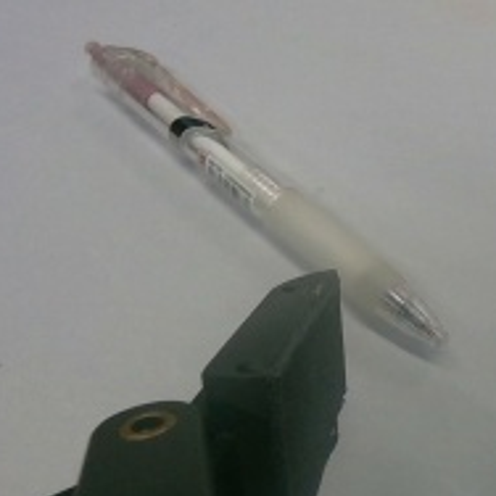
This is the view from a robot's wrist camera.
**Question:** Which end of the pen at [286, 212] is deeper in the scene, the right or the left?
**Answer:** Left.

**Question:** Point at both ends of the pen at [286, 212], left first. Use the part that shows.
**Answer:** [92, 41] and [439, 347]

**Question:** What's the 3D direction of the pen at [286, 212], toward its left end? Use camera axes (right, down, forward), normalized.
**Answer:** [-0.56, -0.55, 0.62]

